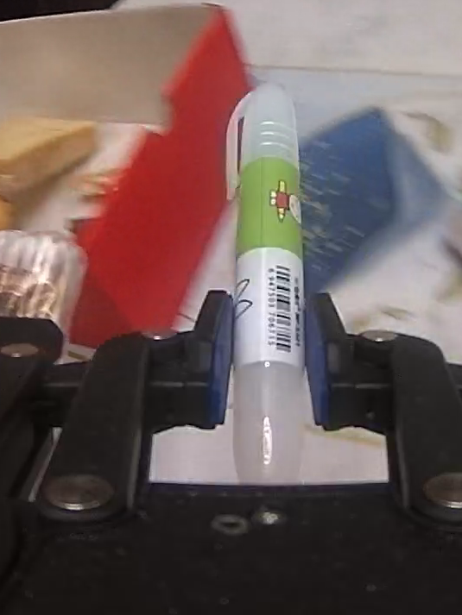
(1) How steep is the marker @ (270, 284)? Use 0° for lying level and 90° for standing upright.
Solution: 1 degree
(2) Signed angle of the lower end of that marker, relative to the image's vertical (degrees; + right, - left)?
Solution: 0
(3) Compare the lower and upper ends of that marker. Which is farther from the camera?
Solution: The upper end
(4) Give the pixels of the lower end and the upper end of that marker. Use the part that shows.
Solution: (271, 482) and (270, 84)
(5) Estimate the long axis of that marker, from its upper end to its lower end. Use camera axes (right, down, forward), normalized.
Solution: [-0.04, 0.83, -0.56]
